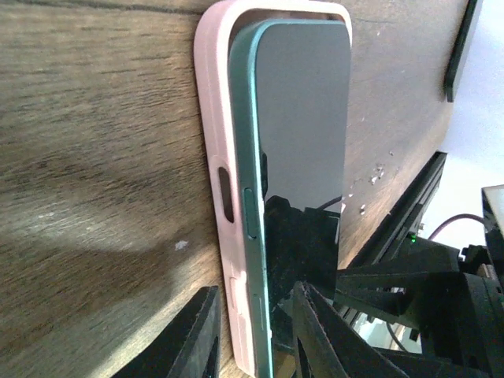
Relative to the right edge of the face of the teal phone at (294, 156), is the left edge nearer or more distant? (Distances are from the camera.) Nearer
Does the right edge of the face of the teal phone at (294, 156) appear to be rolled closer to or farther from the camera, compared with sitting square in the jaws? Farther
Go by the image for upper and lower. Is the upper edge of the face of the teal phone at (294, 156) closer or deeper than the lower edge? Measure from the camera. Closer
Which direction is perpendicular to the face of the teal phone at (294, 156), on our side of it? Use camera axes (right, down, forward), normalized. x=0.78, y=0.20, z=-0.59
